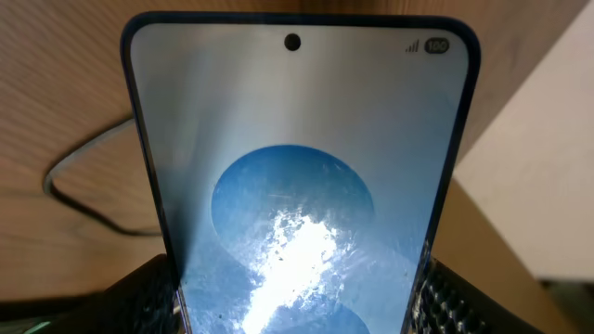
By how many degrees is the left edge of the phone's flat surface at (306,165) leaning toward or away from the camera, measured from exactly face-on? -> Away by 1°
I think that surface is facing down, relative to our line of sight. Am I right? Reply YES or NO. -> YES
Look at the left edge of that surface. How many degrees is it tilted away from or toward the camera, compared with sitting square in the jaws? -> Away by 2°
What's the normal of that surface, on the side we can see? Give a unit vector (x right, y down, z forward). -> [-0.05, 0.39, -0.92]
